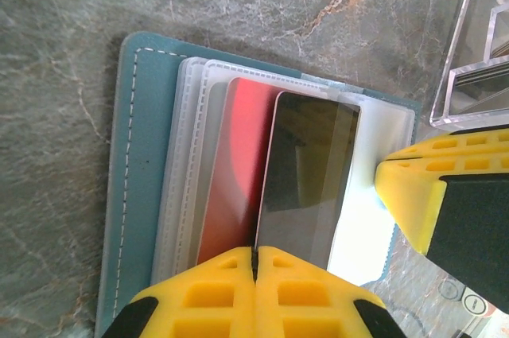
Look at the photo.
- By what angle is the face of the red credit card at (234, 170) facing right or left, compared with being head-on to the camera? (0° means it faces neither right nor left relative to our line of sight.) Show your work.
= Normal (right, down, forward): [0.57, 0.26, -0.78]
Result: right by 33 degrees
